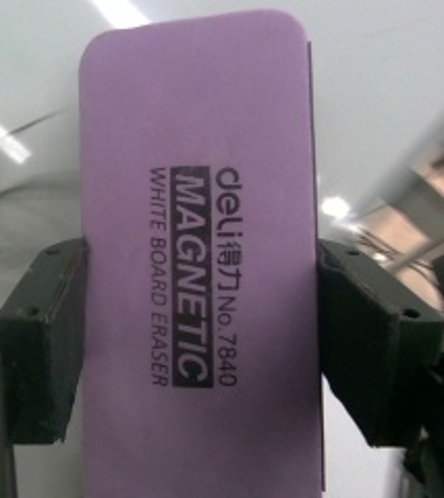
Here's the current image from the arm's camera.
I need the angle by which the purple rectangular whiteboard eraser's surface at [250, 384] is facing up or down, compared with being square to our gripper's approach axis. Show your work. Normal (right, down, forward): [-0.06, 0.02, -1.00]
Fingers: [-0.14, -0.31, 0.94]
Result: 17 degrees up
